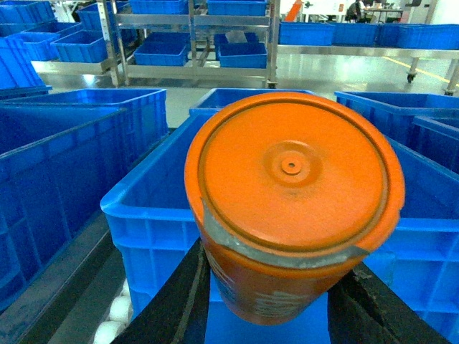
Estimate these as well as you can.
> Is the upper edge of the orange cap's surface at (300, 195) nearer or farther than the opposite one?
farther
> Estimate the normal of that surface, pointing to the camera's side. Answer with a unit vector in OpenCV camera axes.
[-0.02, -0.37, -0.93]
